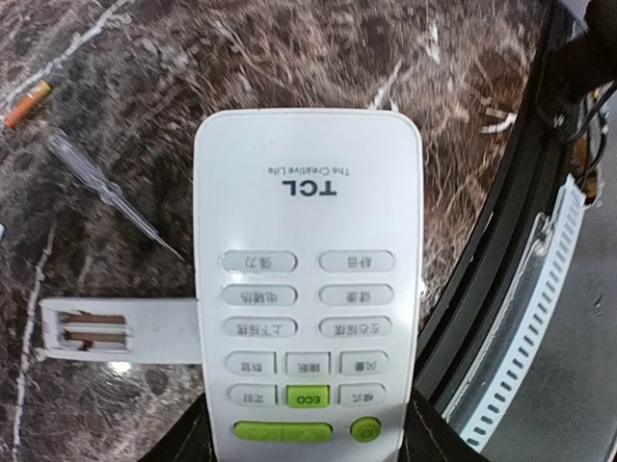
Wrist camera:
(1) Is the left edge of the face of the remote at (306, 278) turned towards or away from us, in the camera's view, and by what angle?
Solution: Towards by 3 degrees.
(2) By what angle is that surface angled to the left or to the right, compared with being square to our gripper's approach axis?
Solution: Right by 3 degrees.
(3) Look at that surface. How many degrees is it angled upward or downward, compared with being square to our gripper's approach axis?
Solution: Up by 22 degrees.
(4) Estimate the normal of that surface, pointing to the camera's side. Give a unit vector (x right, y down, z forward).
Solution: (0.05, 0.03, -1.00)
